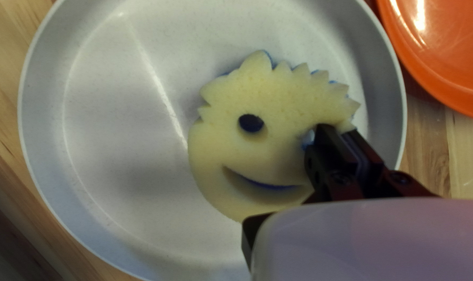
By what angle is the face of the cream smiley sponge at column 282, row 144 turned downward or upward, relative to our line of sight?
21° downward
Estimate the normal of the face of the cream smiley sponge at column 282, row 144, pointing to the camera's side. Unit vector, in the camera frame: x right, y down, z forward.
[-0.09, 0.34, -0.94]
